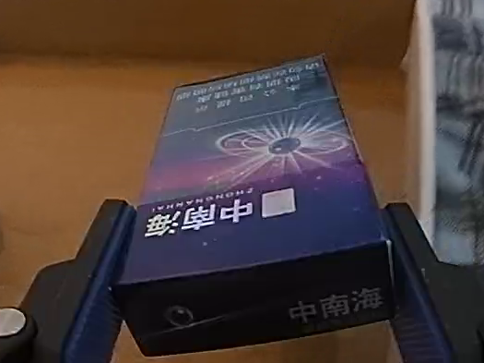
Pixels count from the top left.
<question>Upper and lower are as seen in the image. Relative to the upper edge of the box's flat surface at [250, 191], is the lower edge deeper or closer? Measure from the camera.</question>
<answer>closer</answer>
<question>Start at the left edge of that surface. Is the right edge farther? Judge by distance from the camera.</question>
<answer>no</answer>
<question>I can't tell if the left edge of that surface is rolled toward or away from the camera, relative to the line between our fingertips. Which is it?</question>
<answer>away</answer>
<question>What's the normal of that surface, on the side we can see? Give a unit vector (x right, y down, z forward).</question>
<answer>[-0.20, -0.81, -0.56]</answer>
